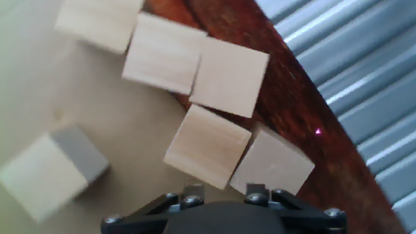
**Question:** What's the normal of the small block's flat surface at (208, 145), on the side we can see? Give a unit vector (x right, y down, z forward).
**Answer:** [-0.01, 0.09, -1.00]

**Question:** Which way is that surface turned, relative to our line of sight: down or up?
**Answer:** down

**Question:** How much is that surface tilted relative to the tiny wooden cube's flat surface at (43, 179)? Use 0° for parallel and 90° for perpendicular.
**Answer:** 2°

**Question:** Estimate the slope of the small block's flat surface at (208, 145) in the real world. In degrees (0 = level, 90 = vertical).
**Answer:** 2°

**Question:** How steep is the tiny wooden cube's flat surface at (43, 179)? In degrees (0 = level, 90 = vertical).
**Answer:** 1°

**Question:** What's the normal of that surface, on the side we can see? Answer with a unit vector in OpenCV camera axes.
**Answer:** [0.00, 0.13, -0.99]

